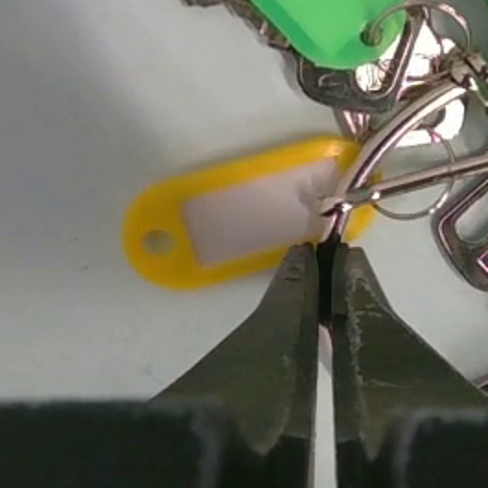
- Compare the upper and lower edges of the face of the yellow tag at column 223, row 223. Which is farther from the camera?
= lower
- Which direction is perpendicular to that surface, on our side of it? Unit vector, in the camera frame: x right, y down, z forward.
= [0.01, 0.29, -0.96]
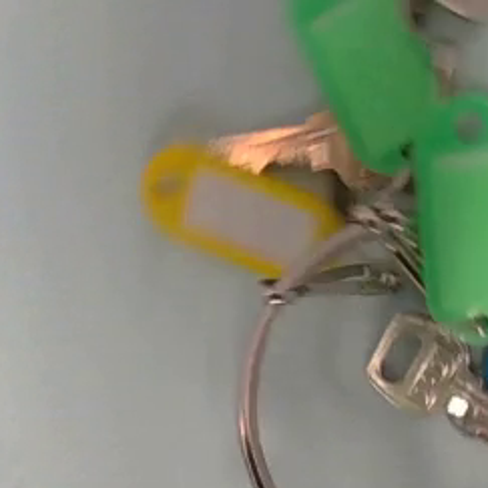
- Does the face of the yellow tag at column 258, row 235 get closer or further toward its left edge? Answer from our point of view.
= further
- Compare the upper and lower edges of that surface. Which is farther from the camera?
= lower
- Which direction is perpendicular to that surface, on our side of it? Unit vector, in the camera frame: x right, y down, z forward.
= [-0.20, 0.27, -0.94]
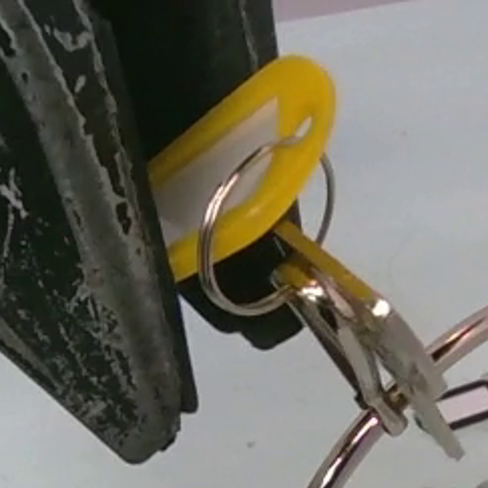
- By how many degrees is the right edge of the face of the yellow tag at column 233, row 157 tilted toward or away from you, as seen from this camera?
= toward by 26°
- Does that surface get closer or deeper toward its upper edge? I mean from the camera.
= deeper
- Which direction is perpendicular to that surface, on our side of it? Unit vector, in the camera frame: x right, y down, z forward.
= [-0.41, -0.29, -0.87]
